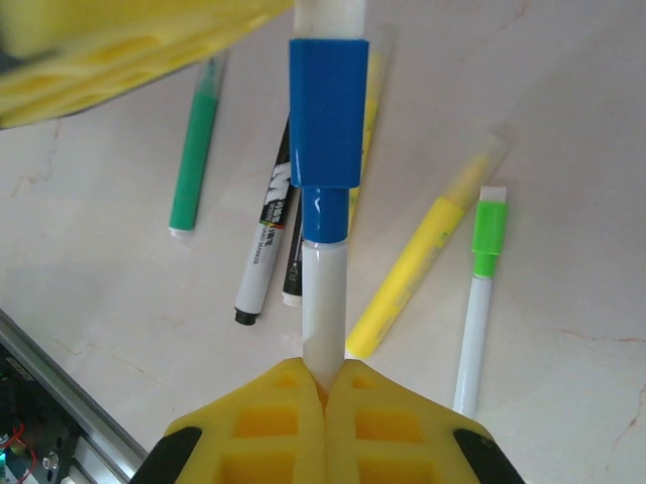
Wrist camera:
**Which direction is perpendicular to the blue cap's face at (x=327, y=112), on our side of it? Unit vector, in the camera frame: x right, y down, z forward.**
(0.01, 0.36, -0.93)

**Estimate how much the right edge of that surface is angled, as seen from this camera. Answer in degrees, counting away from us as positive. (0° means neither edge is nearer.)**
1

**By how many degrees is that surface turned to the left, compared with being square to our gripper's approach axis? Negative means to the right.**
-1

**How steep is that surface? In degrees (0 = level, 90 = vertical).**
35 degrees

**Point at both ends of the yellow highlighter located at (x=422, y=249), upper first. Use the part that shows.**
(x=497, y=136) and (x=352, y=354)

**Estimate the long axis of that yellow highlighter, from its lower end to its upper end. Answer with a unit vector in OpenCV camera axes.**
(0.51, -0.84, -0.19)

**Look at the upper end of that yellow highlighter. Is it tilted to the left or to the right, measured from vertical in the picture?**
Right

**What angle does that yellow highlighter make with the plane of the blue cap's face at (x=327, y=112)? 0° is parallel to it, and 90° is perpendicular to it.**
7 degrees

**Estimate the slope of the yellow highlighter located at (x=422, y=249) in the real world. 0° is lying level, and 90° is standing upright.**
3 degrees

